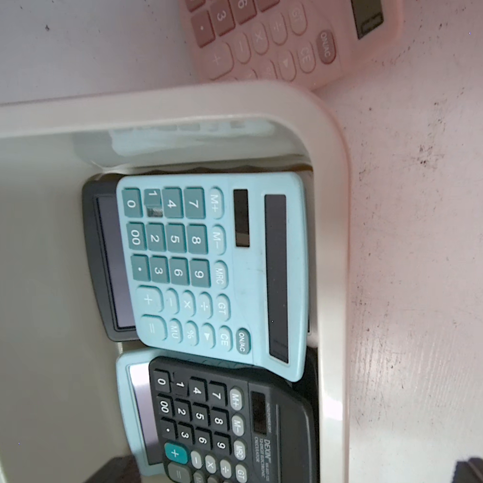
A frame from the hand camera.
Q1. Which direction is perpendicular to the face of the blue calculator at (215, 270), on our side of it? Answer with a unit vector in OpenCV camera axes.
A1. [-0.51, 0.16, -0.85]

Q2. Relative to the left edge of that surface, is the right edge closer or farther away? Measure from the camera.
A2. Closer

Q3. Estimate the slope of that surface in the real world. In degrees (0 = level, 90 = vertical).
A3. 9°

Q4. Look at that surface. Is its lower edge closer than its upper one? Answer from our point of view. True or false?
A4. False

